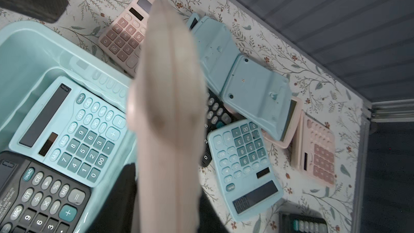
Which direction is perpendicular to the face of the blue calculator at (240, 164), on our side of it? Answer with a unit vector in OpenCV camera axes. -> [0.48, 0.02, -0.88]
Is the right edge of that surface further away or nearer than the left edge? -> Further away.
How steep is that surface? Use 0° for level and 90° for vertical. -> 6°.
